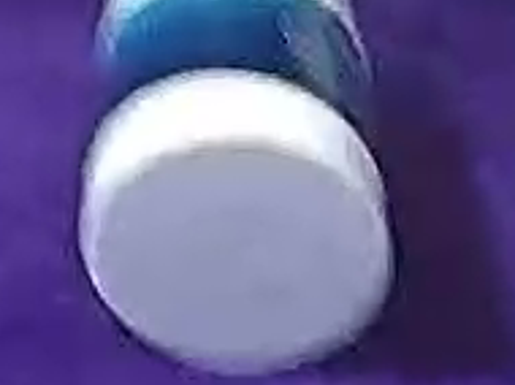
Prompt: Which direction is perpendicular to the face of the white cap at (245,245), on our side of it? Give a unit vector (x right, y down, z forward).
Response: x=0.00, y=0.42, z=-0.91

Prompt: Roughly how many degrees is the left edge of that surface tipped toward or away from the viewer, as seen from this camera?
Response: 1 degree away from the viewer.

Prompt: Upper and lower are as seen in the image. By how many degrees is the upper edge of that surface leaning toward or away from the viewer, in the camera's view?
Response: 27 degrees toward the viewer.

